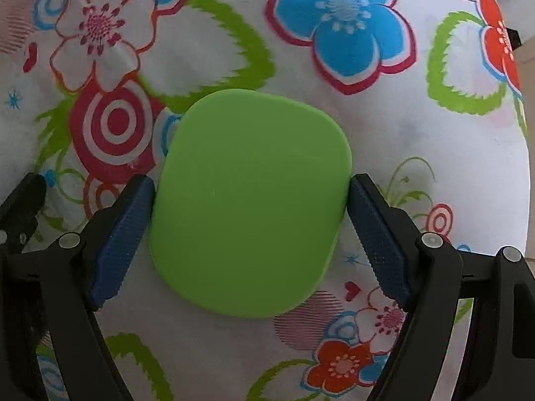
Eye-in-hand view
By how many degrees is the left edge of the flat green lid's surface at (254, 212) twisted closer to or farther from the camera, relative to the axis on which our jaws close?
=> 2° farther
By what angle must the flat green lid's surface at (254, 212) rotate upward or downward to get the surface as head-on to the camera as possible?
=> turn it 5° up
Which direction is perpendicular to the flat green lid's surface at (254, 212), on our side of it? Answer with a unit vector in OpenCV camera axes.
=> x=0.02, y=0.06, z=-1.00
